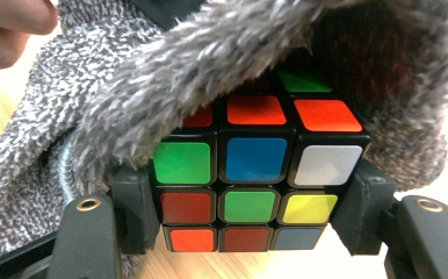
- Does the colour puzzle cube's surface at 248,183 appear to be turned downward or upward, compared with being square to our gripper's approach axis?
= down
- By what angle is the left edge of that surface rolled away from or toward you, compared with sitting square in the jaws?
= 0 degrees
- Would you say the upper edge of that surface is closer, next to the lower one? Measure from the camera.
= yes
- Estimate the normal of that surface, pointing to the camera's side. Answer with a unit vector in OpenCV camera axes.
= [0.02, 0.58, -0.82]
